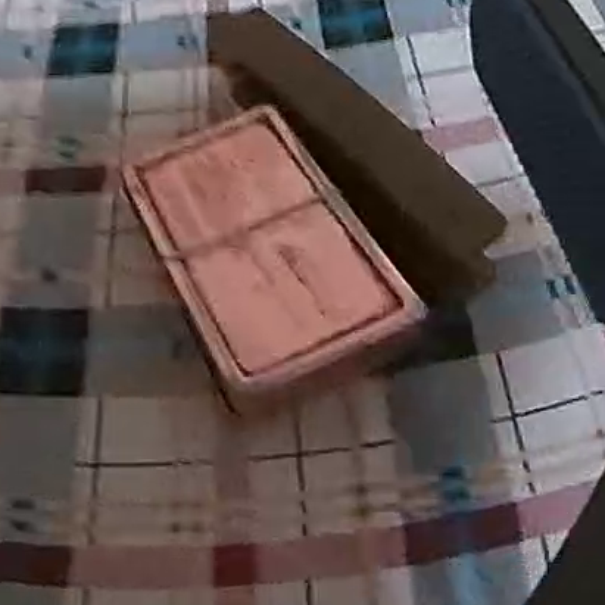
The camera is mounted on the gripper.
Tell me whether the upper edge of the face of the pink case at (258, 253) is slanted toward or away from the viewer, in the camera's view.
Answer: away
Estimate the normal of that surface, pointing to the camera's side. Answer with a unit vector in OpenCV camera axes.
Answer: [-0.11, -0.51, -0.85]
